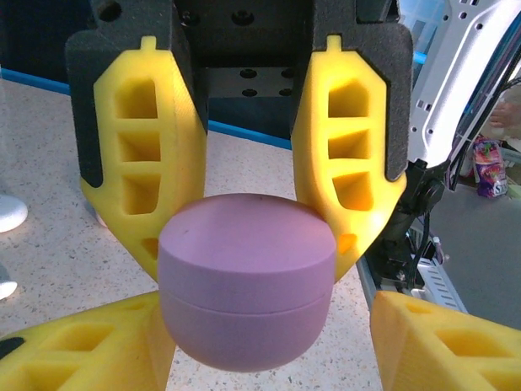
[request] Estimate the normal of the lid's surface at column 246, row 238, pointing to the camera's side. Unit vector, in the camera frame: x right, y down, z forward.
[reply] (0.05, -0.92, -0.39)
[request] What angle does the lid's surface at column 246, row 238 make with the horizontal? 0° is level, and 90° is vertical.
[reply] 15 deg
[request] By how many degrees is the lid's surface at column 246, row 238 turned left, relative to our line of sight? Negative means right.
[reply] -3
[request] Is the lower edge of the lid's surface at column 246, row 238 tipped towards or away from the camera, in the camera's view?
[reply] Towards
